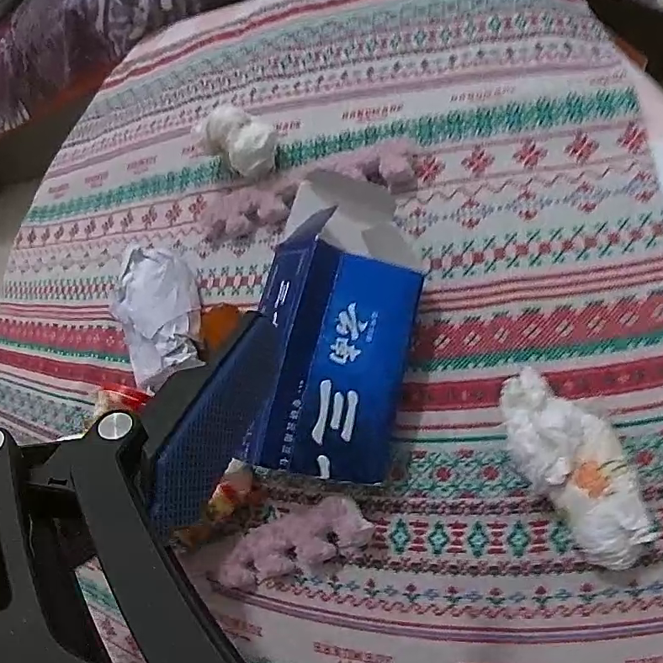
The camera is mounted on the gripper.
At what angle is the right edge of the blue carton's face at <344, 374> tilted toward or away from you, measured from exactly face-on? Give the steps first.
Normal (right, down, forward): (0.06, -0.14, -0.99)
Result: Away by 5°
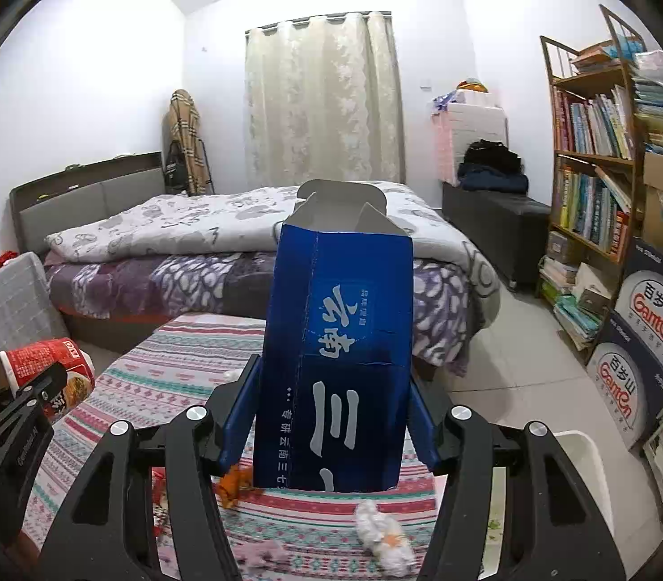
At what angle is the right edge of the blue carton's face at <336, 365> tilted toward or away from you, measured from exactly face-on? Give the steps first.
Normal (right, down, forward): (0.00, -0.26, -0.97)
Result: Away by 1°
